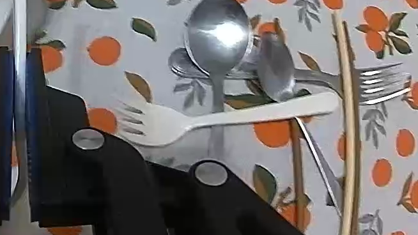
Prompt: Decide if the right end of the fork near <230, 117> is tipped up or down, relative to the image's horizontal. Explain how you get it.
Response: Ends: right <340, 97>; left <118, 128>
Result: Up.

